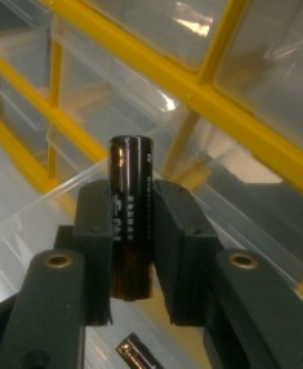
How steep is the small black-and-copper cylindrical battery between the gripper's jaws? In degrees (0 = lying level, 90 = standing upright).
38°
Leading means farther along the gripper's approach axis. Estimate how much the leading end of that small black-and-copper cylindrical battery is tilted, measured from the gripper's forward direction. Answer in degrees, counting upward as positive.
71
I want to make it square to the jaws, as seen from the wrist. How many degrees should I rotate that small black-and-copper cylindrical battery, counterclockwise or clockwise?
turn it 3° CW
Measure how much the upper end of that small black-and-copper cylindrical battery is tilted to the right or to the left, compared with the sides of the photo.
2° left
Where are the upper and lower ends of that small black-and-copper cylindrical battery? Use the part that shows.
(129,135) and (136,300)
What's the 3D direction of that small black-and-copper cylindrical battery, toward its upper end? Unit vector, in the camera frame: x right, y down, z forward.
(-0.04, -1.00, 0.01)
